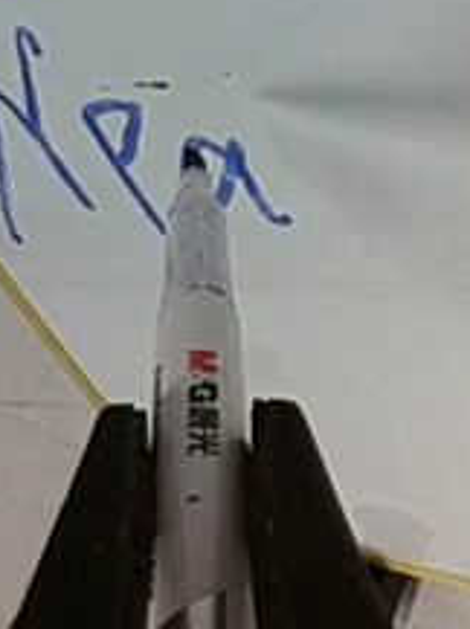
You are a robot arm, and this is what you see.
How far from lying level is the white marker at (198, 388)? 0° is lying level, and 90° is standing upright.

26 degrees

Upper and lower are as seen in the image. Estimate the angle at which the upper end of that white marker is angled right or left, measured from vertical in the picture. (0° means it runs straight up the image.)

1 degree left

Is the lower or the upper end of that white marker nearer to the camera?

The lower end

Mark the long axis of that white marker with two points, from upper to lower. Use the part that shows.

(196, 149) and (201, 628)

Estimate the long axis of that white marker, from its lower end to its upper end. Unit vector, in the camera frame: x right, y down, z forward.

(-0.04, -0.61, 0.79)

